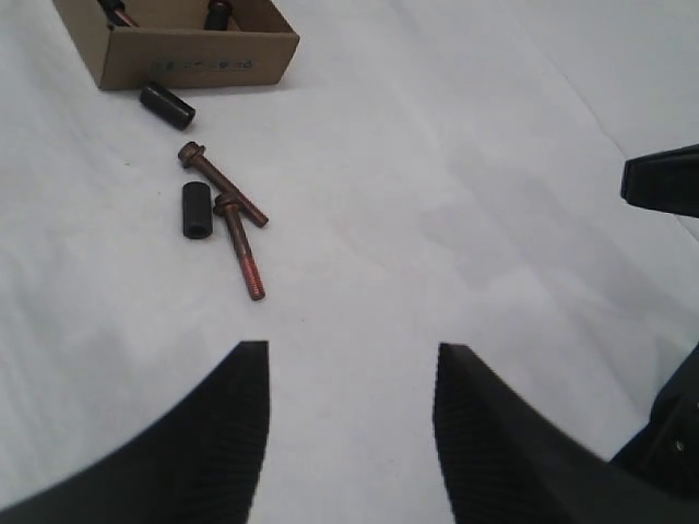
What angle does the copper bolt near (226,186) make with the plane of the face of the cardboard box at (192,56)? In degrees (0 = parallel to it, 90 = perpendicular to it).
67 deg.
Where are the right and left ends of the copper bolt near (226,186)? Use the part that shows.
(266,223) and (183,147)
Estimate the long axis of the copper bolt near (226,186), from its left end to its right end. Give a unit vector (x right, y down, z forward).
(0.73, 0.68, 0.06)
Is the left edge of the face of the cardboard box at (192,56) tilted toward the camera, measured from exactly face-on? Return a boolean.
True
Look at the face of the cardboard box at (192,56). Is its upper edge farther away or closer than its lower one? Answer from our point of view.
Closer.
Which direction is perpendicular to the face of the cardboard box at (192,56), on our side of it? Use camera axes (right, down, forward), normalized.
(0.50, 0.83, -0.24)
